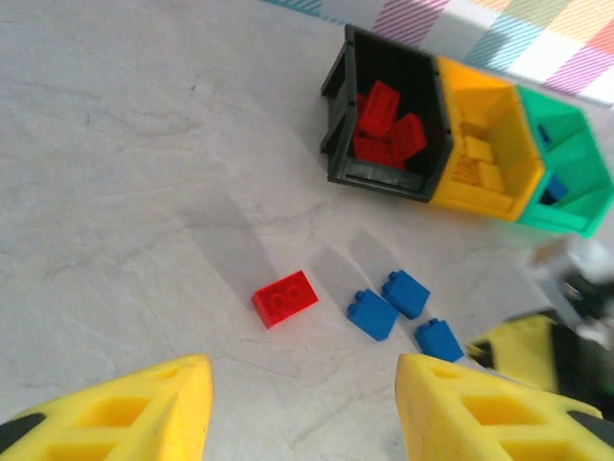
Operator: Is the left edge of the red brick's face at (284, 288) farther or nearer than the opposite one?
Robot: nearer
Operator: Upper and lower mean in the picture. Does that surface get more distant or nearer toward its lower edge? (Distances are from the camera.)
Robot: nearer
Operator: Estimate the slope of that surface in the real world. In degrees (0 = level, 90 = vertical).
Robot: 2 deg
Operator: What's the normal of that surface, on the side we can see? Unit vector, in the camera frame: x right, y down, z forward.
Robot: [0.32, -0.41, -0.86]
